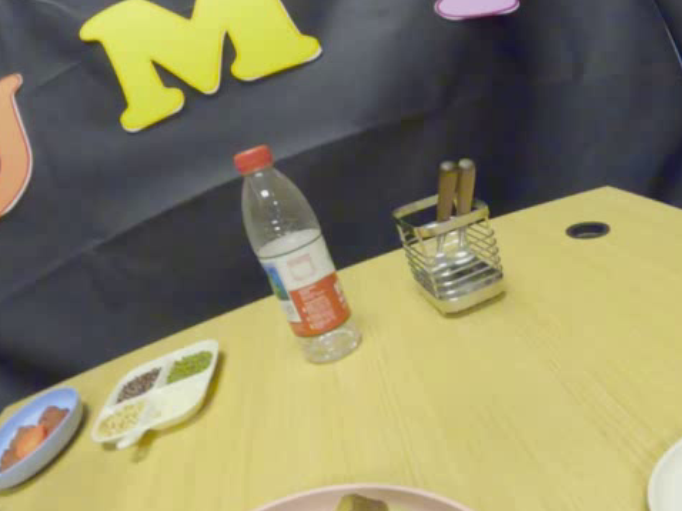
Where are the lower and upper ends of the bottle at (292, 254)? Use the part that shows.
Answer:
(340, 358) and (246, 150)
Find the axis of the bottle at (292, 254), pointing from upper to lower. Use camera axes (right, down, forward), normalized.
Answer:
(0.33, 0.92, 0.19)
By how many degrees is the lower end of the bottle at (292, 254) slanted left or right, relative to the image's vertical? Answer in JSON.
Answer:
{"direction": "right", "degrees": 24}
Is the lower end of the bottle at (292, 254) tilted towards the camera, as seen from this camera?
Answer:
no
